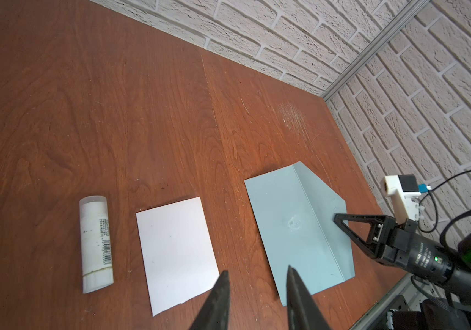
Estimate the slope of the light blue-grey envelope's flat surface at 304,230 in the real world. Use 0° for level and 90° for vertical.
42°.

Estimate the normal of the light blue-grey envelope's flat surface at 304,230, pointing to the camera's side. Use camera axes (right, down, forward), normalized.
[-0.25, -0.39, -0.88]

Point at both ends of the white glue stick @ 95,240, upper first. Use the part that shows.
93,195 and 97,289

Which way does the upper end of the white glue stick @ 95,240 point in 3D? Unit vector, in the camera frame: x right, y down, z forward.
[-0.29, -0.86, 0.41]

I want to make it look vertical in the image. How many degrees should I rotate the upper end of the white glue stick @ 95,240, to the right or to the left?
Turn it 2° to the right.

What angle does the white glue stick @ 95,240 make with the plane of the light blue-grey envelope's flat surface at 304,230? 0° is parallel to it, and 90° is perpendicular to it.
3°.

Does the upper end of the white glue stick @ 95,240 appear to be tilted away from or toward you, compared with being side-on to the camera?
Away from me.

